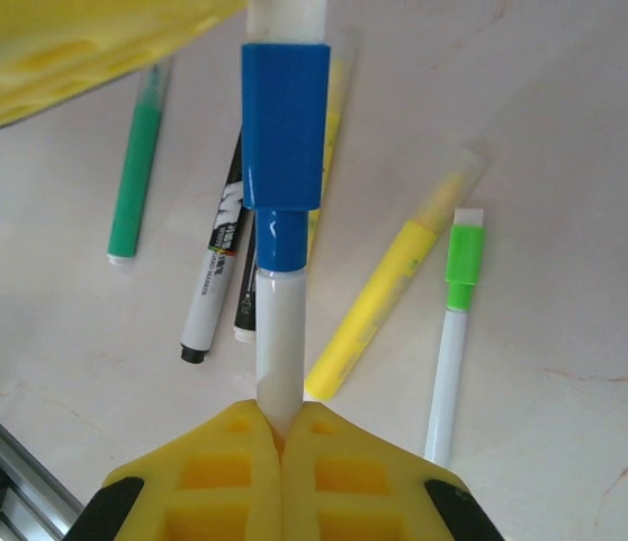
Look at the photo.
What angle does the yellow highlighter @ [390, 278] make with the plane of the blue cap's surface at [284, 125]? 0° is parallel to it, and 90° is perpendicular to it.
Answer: 7 degrees
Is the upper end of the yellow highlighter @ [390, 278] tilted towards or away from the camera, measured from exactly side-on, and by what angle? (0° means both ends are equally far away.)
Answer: 5 degrees towards
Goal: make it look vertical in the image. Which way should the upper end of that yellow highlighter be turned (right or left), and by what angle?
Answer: Turn it 34 degrees left
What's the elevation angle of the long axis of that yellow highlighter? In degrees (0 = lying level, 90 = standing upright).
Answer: 3 degrees
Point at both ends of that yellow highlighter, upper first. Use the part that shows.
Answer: [474, 153] and [312, 395]
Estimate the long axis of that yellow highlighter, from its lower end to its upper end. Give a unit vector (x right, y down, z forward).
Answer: [0.52, -0.84, -0.15]
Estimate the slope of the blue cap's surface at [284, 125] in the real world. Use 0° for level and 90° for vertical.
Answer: 35 degrees
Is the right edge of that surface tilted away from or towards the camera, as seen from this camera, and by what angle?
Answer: 1 degree away
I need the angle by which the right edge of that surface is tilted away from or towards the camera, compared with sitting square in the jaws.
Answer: 1 degree away
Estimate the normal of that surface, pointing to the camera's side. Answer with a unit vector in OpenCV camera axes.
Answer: [0.08, 0.36, -0.93]
